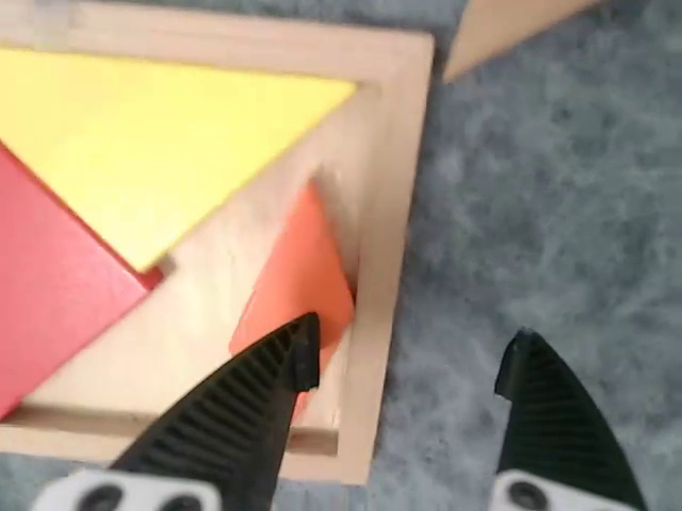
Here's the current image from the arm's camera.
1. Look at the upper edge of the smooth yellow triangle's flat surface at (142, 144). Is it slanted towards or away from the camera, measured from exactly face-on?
Towards the camera
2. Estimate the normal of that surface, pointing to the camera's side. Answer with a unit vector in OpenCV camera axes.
(-0.04, 0.41, -0.91)
